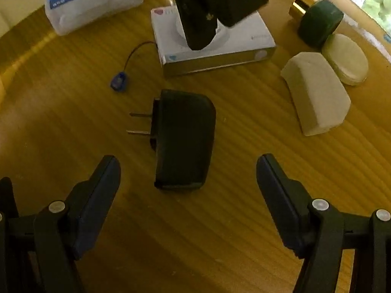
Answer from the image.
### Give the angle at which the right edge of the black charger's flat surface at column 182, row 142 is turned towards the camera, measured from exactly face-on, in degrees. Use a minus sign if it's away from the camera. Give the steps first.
Normal (right, down, forward): [0.15, -0.20, -0.97]
Result: -6

